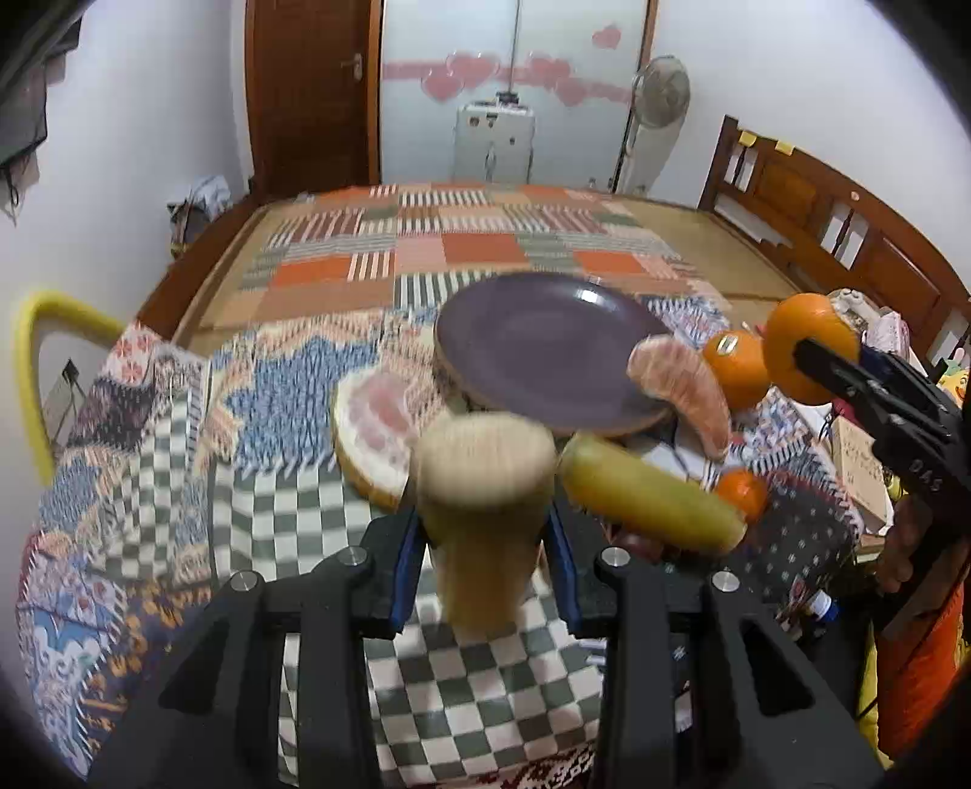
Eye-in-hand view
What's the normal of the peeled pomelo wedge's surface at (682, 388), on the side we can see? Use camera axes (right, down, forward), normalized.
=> (0.01, 0.01, -1.00)
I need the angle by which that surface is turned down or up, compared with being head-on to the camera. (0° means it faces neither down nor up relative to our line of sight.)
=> Up by 1°
